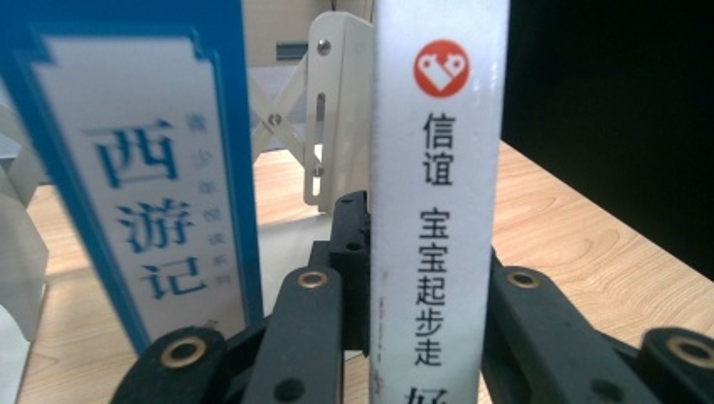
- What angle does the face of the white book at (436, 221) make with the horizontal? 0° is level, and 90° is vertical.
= 65 degrees
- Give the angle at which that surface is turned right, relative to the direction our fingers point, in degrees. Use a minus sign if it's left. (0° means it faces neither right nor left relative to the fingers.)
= -2
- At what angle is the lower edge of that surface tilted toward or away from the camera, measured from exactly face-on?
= away from the camera by 16 degrees
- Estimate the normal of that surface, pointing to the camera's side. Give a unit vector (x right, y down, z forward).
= [-0.03, 0.22, -0.97]
